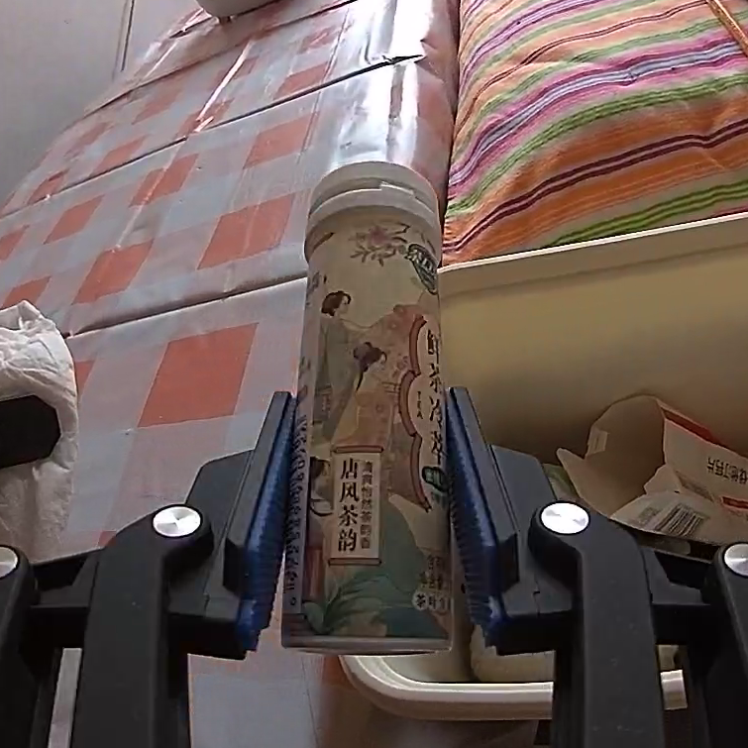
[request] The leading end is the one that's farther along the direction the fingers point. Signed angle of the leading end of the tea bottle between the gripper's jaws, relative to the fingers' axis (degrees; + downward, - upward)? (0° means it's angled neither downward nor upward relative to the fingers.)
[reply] -38
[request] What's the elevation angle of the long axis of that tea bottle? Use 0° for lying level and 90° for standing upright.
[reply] 13°
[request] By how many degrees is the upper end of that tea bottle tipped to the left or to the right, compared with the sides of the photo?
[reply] 1° to the right
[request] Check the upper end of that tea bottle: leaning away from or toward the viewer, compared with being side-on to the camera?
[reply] away from the viewer
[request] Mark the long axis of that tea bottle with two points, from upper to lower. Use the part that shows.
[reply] [375, 162] and [367, 655]
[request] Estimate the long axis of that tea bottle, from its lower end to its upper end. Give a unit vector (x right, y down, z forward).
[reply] x=0.01, y=-0.90, z=0.43
